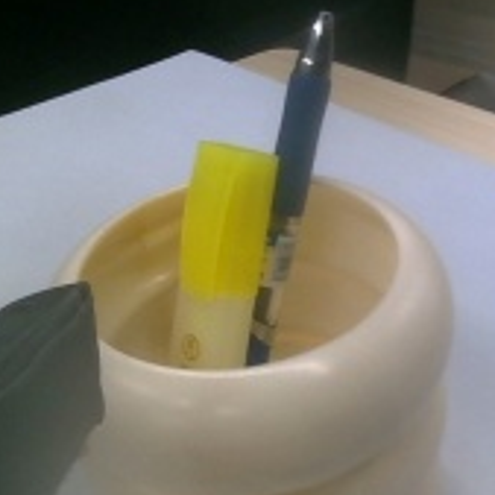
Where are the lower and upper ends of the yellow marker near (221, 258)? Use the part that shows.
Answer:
(203, 369) and (239, 148)
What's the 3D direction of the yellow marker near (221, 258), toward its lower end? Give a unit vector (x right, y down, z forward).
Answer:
x=-0.17, y=0.96, z=0.22
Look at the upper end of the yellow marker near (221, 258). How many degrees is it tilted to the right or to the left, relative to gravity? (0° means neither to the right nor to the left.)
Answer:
21 degrees right
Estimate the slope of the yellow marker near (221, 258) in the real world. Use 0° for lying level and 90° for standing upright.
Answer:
62 degrees
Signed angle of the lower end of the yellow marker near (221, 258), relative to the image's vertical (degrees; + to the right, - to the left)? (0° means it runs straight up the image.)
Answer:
-9
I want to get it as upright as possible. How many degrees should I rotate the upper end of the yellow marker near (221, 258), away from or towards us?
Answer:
Turn it 20 degrees towards us
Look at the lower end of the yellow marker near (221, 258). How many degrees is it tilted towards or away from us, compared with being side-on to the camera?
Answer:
15 degrees away
